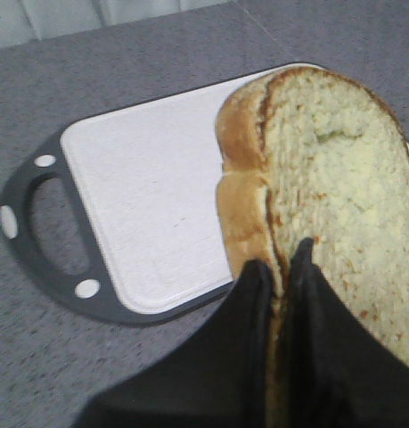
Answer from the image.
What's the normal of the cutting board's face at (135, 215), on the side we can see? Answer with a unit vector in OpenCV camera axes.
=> (-0.08, -0.63, -0.77)
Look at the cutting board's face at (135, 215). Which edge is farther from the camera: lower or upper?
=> the upper edge
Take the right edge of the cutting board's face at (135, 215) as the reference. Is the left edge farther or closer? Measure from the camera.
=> farther
